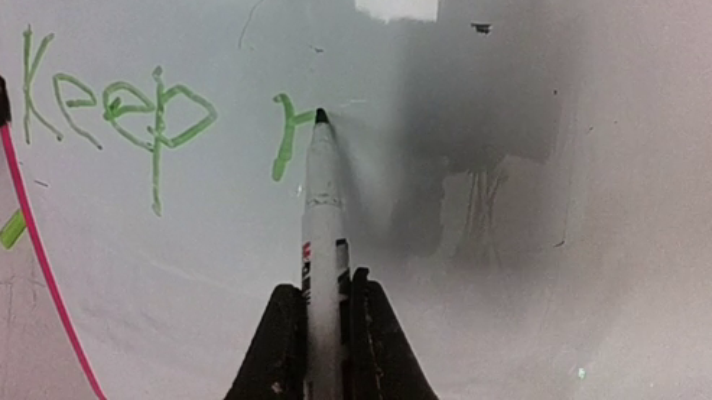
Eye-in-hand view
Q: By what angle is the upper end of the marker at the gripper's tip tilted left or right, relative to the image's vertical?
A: 2 degrees left
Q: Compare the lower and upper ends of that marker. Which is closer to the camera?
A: lower
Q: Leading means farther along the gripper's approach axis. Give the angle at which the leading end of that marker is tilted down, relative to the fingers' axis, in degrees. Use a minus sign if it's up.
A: 7
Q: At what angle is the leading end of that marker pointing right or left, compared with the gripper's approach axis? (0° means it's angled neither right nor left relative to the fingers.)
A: 1 degree left
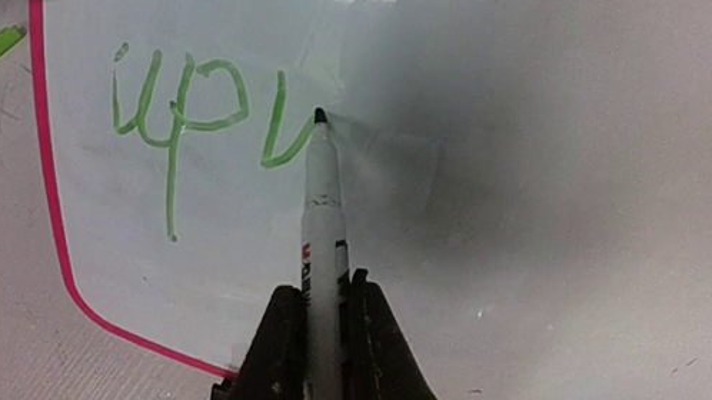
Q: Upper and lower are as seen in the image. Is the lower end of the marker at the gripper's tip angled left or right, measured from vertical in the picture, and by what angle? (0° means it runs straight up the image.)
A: 1 degree right
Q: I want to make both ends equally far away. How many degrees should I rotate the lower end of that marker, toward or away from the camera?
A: turn it 42 degrees away from the camera
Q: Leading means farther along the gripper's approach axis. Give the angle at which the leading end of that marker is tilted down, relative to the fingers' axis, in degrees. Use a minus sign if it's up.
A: -3
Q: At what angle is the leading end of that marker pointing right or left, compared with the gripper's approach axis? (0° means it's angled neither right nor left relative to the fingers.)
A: 1 degree left
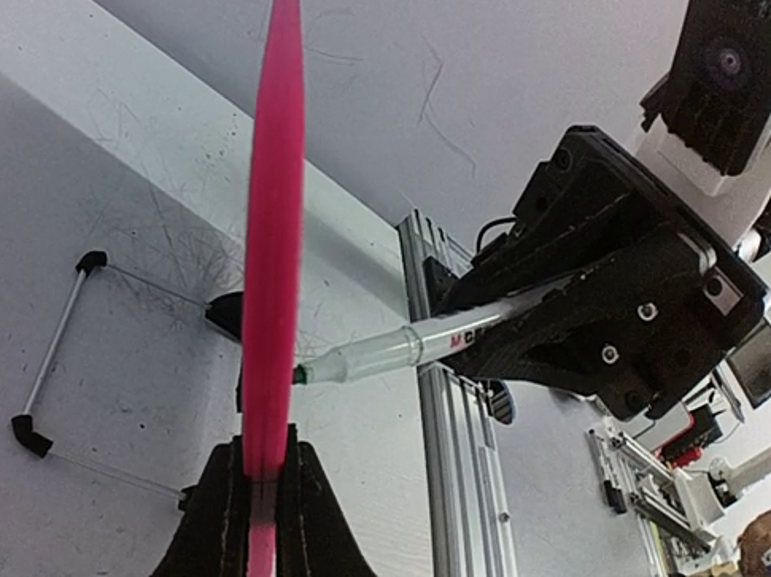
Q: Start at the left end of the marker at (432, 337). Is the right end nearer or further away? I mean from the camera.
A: further away
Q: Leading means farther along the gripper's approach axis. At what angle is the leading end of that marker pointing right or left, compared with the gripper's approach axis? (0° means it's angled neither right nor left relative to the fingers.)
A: 65 degrees right
